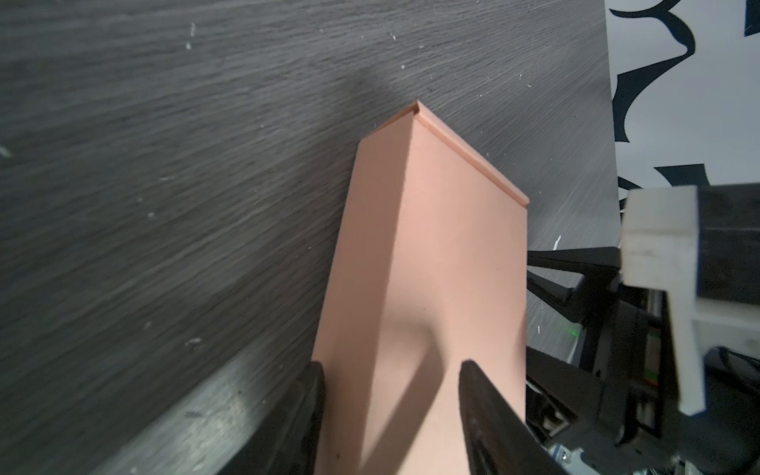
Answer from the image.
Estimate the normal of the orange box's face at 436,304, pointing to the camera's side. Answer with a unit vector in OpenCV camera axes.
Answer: [0.60, -0.10, -0.80]
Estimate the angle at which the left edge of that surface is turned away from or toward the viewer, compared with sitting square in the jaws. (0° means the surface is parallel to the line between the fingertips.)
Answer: toward by 38 deg
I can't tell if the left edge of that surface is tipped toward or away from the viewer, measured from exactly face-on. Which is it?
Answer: toward
